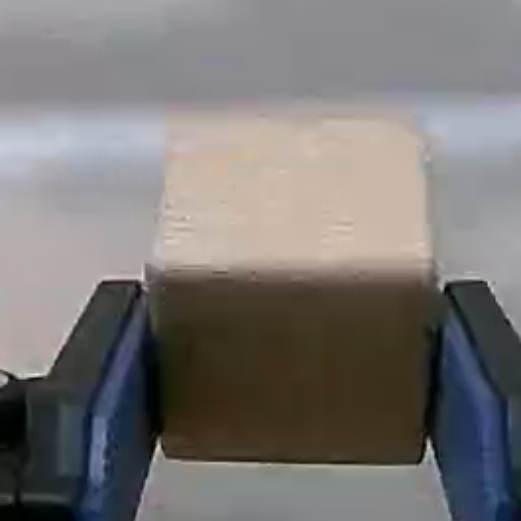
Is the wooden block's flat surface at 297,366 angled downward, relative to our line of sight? yes
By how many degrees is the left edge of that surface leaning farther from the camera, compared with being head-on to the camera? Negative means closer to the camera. 2
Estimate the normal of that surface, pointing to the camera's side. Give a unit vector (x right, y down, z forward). [-0.06, 0.37, -0.93]
